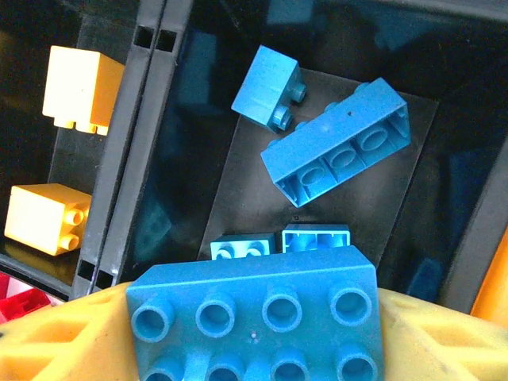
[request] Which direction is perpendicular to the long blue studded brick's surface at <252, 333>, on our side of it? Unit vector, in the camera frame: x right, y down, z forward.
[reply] x=-0.07, y=0.07, z=-1.00
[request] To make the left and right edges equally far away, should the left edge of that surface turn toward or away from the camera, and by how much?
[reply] Turn it 5 deg toward the camera
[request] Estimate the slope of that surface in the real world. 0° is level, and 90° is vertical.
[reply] 10 deg
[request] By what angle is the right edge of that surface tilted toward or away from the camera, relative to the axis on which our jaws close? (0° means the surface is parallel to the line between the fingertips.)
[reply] 4 deg toward the camera
